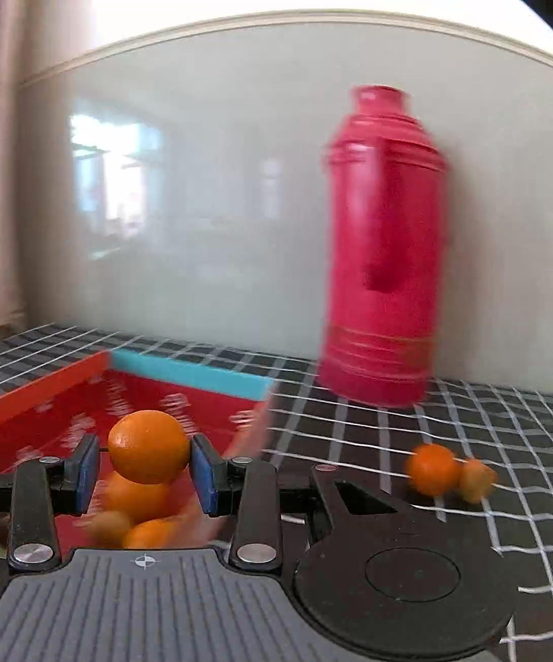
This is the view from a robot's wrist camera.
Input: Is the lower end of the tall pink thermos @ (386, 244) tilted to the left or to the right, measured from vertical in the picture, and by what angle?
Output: 0°.
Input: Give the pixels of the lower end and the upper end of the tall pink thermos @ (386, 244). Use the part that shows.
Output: (370, 405) and (372, 85)
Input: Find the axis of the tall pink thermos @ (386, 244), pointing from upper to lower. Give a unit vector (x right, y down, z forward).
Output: (-0.03, 0.96, 0.28)
